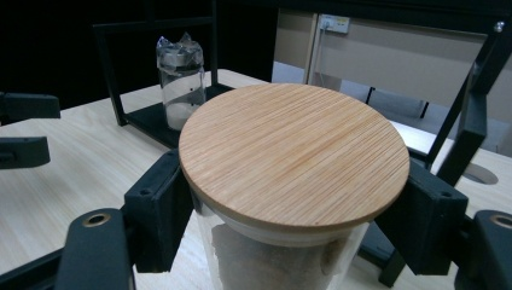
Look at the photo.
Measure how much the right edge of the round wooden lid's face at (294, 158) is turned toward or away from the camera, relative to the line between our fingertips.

Away by 2 deg.

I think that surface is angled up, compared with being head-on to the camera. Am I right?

Yep.

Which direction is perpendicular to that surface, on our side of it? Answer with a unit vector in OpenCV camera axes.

x=0.04, y=-0.76, z=-0.64

